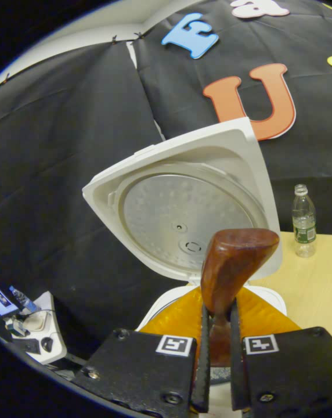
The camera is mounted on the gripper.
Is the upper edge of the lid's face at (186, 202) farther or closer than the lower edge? Closer.
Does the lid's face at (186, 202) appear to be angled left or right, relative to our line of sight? Left.
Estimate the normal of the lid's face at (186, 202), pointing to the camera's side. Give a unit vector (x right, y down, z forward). (-0.41, 0.54, -0.73)
